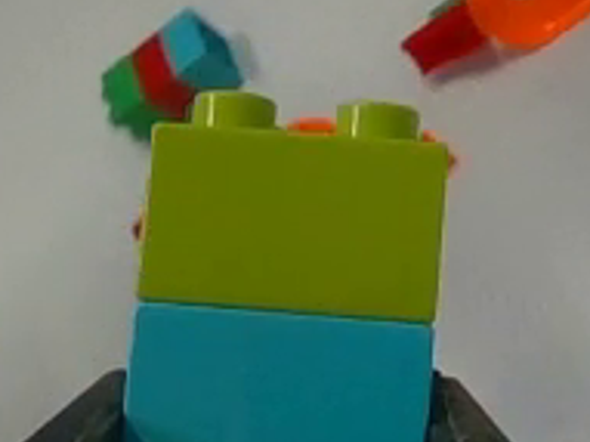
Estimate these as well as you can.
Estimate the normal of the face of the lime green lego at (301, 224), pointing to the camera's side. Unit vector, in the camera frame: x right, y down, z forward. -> (-0.07, -0.13, -0.99)
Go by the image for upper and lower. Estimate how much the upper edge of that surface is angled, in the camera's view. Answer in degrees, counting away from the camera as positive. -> 8
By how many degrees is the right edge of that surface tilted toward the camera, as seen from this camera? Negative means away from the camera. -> 4
